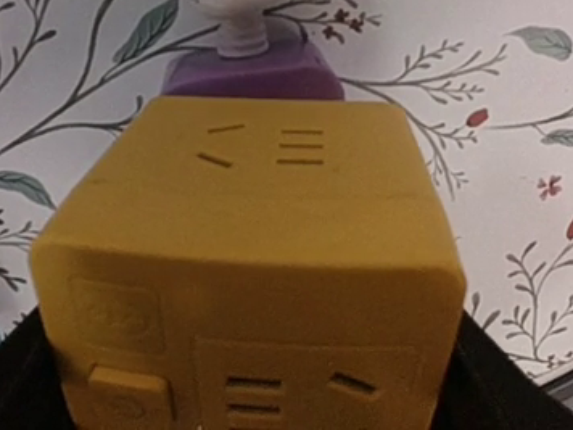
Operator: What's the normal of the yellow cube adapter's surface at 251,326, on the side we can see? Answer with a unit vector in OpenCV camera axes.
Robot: (-0.04, 0.49, -0.87)
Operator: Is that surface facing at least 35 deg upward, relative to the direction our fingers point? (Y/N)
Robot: N
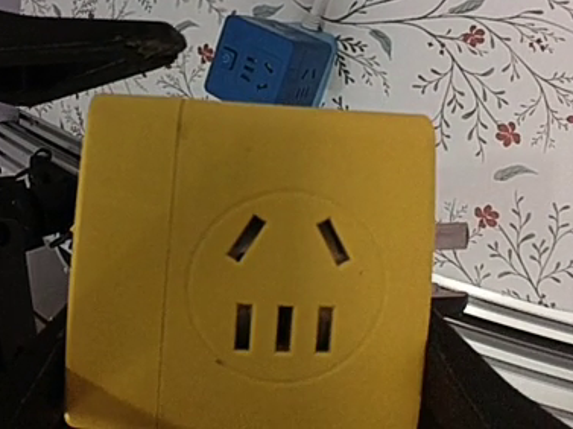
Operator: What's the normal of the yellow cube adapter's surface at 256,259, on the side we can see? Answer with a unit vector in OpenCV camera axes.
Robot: (0.12, 0.02, -0.99)
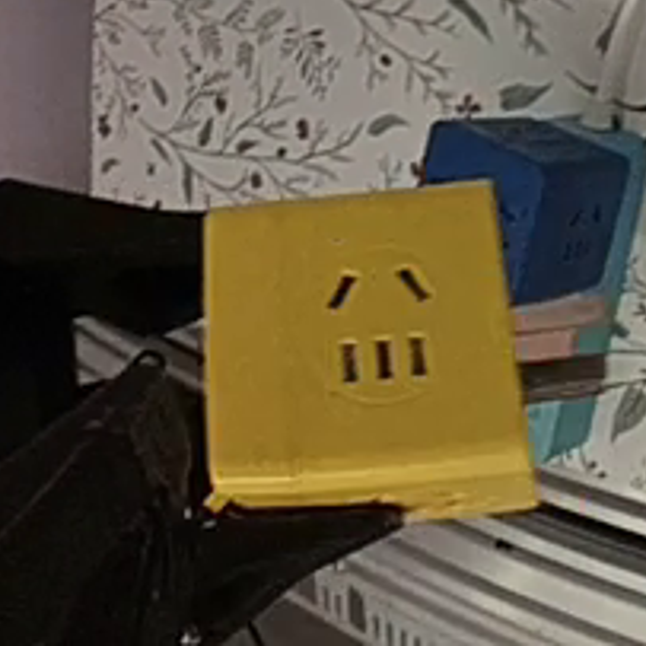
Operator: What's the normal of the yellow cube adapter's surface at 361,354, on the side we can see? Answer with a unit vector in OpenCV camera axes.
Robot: (-0.19, -0.29, -0.94)
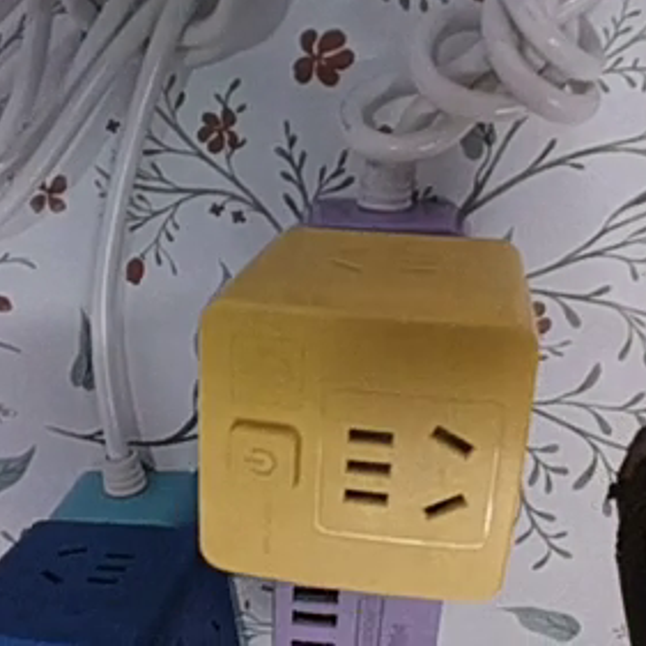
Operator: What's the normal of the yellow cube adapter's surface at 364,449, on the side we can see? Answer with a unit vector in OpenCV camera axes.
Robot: (-0.17, 0.32, -0.93)
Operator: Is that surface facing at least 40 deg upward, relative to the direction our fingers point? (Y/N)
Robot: N
